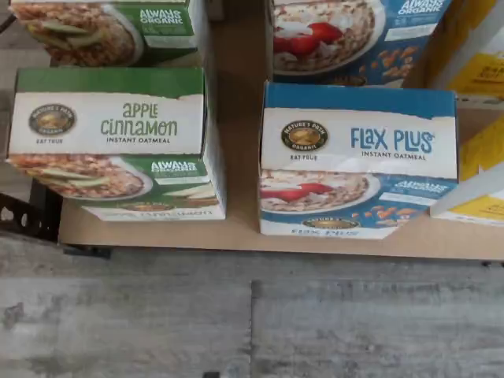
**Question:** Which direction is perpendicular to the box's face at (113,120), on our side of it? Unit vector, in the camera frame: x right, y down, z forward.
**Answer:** (-0.01, -0.26, -0.97)

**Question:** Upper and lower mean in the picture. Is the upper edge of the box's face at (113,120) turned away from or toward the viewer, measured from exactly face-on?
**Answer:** away

